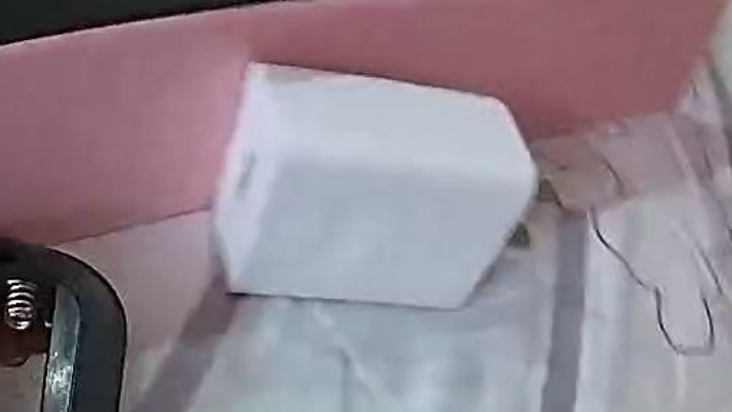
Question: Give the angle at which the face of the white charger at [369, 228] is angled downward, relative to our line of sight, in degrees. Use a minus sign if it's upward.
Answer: 46

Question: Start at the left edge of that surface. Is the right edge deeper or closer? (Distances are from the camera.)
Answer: deeper

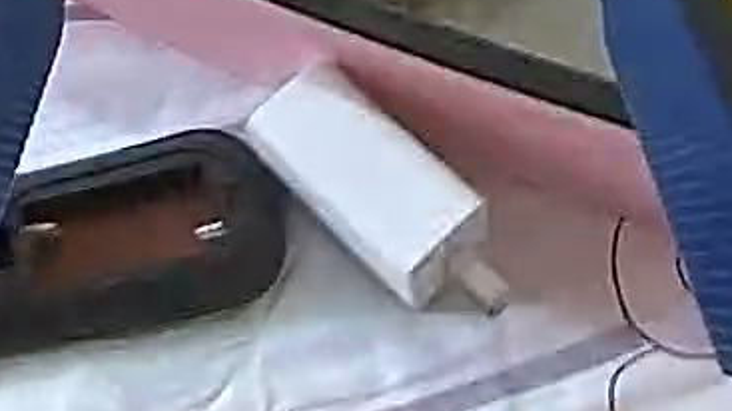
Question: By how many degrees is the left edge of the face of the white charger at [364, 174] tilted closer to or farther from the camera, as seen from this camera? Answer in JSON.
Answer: {"direction": "farther", "degrees": 10}

